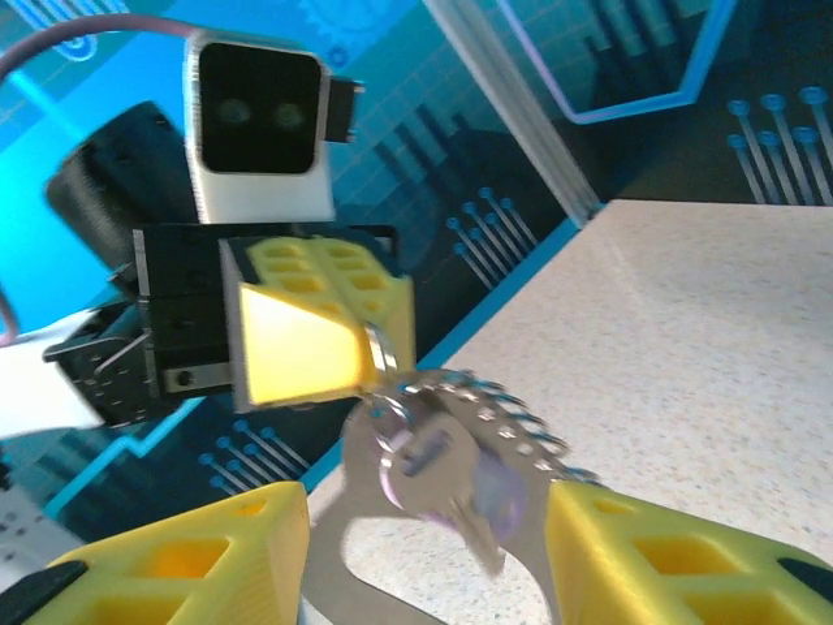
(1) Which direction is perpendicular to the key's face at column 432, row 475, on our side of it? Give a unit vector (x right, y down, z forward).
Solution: x=0.02, y=0.08, z=-1.00
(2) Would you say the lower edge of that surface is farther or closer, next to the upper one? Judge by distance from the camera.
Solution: Farther.
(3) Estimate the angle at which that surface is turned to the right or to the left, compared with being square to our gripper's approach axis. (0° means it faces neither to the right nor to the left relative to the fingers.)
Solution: 2° to the right.
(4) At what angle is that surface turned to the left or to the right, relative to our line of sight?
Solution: 3° to the right.
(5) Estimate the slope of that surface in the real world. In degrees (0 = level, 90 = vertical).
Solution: 72°.
